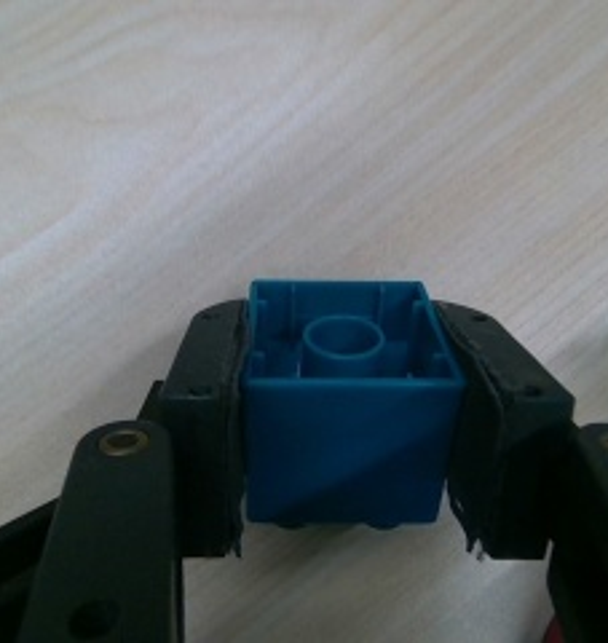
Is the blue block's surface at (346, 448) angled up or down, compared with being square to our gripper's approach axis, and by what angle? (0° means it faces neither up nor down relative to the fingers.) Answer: down by 3 deg
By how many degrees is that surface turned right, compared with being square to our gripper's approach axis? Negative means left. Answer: 0
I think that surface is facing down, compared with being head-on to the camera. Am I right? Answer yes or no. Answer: yes
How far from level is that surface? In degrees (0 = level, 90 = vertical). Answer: 33 deg
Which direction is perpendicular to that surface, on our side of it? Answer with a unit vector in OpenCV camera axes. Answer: x=0.03, y=0.36, z=-0.93
